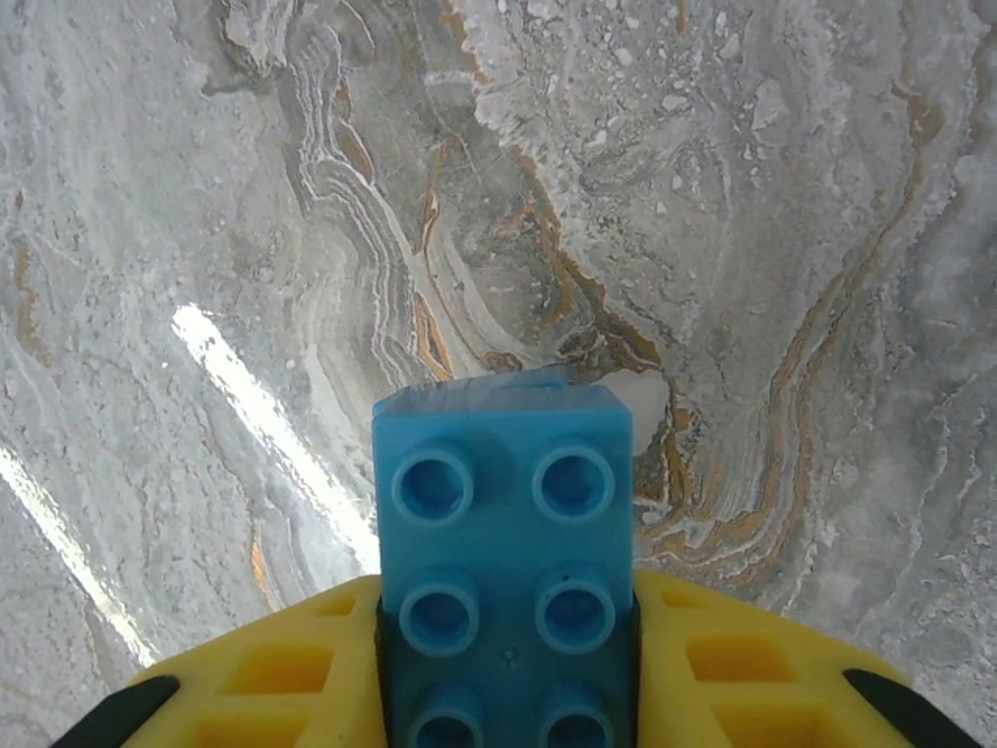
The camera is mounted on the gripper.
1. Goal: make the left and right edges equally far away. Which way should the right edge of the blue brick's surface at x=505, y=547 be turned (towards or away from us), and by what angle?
0 degrees
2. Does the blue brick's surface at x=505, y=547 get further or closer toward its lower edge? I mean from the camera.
further
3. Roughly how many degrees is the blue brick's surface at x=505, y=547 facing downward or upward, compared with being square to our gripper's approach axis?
21 degrees up
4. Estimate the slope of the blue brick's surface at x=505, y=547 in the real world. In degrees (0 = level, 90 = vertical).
7 degrees
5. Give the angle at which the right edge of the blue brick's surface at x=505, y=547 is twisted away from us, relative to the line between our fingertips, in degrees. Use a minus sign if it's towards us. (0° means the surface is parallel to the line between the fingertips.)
0
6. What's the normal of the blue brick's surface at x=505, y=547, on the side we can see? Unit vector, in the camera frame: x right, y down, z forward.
[-0.02, 0.08, -1.00]
